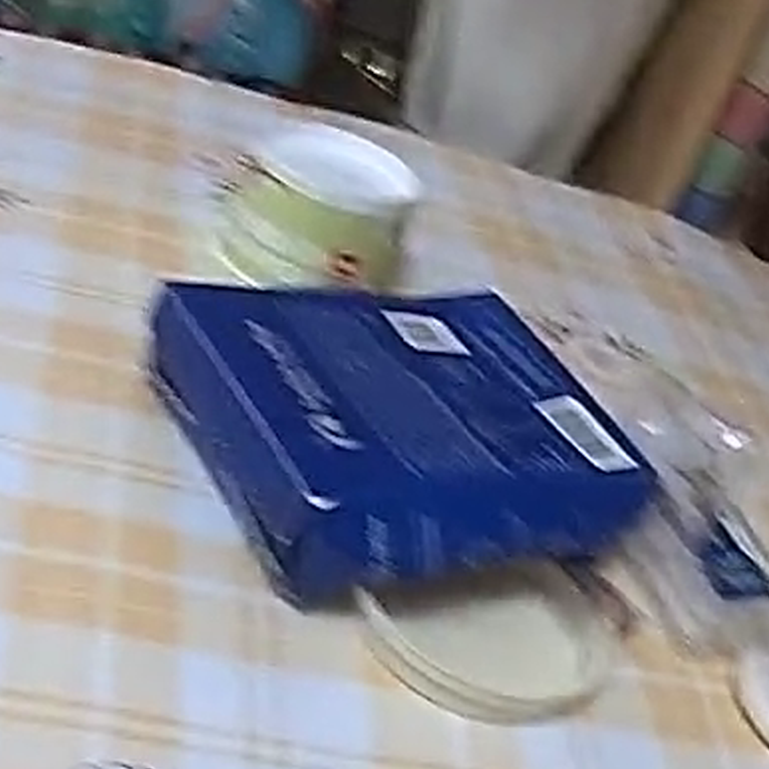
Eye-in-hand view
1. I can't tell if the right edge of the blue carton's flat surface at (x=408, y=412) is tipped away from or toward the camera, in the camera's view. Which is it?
Away from the camera
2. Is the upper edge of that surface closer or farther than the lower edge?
Farther
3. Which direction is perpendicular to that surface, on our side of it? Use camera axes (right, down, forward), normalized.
(0.38, -0.82, -0.44)
